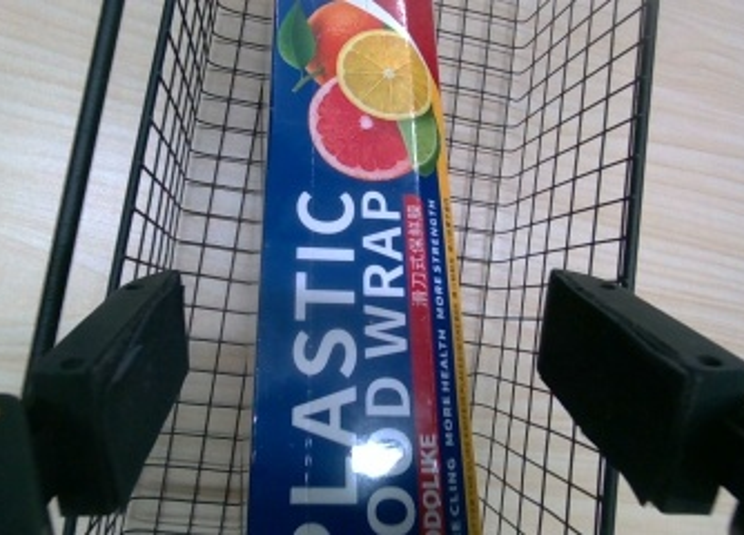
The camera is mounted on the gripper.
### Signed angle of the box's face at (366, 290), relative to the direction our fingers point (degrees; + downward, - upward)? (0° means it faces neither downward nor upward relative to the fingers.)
-36

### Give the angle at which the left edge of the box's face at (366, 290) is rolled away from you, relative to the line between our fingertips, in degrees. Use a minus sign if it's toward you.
-7

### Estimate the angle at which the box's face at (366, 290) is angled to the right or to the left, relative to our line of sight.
To the right by 13°.

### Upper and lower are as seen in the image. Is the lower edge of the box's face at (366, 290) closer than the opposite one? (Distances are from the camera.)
Yes.

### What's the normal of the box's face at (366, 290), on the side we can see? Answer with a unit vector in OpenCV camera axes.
[0.23, -0.30, -0.93]

